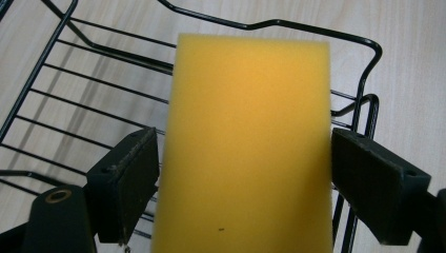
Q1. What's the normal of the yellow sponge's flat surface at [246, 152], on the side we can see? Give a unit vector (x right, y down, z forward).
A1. (0.01, -0.20, -0.98)

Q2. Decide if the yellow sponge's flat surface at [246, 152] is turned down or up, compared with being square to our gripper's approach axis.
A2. Up.

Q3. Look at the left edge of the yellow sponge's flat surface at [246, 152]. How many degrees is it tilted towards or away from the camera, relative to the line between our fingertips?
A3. 0 degrees.

